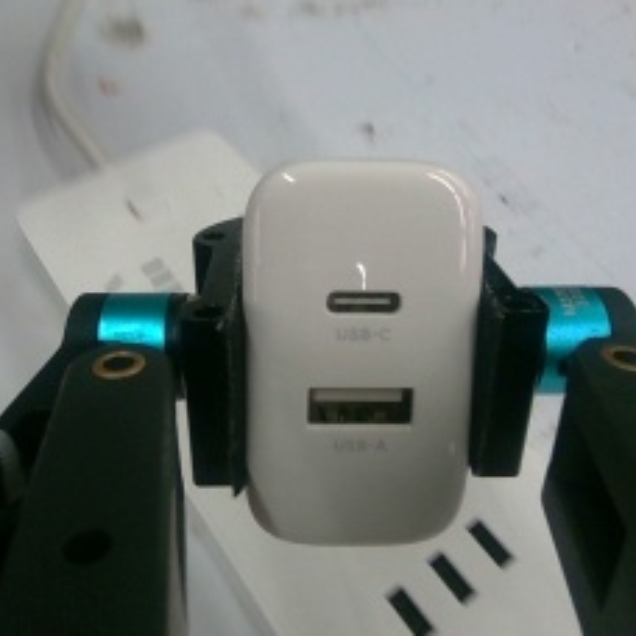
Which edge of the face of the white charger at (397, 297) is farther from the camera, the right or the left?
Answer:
the right edge
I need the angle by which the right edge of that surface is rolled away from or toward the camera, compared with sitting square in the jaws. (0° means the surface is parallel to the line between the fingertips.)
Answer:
2 degrees away from the camera
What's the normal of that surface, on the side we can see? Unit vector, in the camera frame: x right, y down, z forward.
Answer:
x=0.08, y=0.15, z=-0.99
